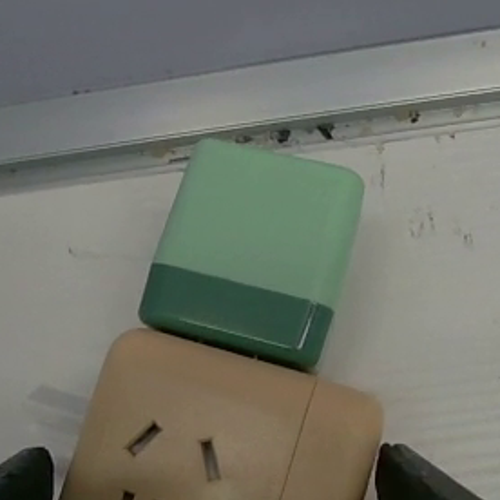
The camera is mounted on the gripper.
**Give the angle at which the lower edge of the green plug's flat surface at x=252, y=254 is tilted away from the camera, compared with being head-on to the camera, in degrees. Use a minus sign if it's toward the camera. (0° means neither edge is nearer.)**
-21

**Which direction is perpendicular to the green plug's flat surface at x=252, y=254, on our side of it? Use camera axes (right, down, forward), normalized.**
[-0.10, -0.36, -0.93]

